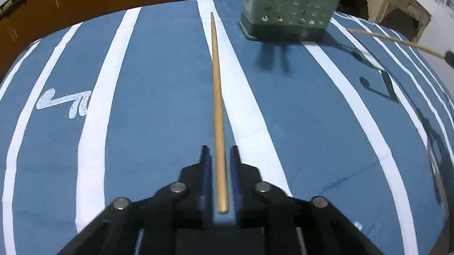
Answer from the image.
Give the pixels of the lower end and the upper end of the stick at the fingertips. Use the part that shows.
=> 223,213 and 213,12
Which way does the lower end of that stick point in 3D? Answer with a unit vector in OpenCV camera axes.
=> [0.07, 0.85, -0.52]
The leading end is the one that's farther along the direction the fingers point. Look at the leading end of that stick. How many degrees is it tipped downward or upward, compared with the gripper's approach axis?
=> upward by 37 deg
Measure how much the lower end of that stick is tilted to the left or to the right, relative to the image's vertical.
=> to the right by 3 deg
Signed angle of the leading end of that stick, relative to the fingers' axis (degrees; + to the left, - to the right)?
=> 3
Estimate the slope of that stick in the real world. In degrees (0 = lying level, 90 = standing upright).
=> 1 deg
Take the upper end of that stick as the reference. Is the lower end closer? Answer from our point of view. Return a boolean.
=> true
